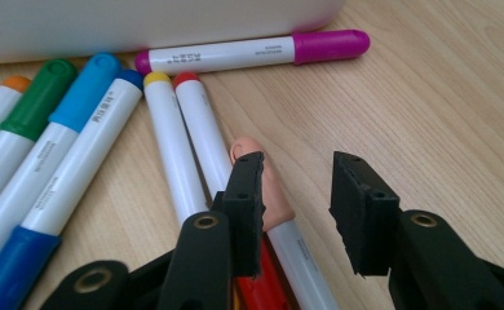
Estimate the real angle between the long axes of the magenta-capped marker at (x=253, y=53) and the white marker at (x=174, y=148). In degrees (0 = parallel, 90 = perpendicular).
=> 79 degrees
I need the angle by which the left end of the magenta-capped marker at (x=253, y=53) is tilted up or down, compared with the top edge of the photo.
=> down by 6 degrees
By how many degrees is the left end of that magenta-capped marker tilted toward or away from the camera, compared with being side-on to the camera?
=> toward by 5 degrees
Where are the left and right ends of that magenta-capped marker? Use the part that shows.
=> (x=135, y=66) and (x=369, y=42)
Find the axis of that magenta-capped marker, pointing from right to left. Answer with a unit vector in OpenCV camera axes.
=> [-0.99, 0.14, -0.02]
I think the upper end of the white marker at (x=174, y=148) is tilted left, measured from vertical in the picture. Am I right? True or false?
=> true
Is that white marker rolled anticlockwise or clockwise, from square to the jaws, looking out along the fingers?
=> anticlockwise
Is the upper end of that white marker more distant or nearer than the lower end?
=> more distant
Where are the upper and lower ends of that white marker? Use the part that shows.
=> (x=154, y=72) and (x=194, y=219)
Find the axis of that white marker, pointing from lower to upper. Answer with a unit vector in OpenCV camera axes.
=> [-0.33, -0.89, 0.32]
